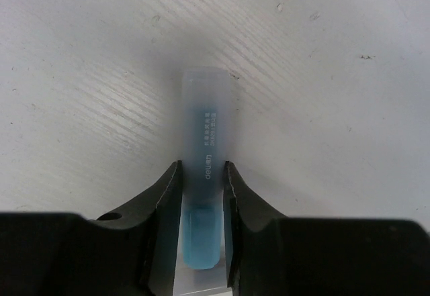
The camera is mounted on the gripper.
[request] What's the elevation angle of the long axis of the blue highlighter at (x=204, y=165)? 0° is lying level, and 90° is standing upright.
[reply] 5 degrees
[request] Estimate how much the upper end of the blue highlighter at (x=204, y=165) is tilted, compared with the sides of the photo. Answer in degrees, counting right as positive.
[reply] 2
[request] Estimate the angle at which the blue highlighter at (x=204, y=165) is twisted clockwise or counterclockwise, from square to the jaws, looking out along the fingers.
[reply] clockwise by 3 degrees
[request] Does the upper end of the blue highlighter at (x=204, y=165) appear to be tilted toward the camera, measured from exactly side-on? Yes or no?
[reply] yes
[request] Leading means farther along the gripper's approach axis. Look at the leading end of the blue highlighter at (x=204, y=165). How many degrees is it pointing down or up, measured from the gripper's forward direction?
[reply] up by 54 degrees
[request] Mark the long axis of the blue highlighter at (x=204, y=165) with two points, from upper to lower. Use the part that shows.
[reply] (x=208, y=67) and (x=200, y=269)
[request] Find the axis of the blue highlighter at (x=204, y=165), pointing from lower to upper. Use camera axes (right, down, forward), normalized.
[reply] x=0.05, y=-0.96, z=-0.29
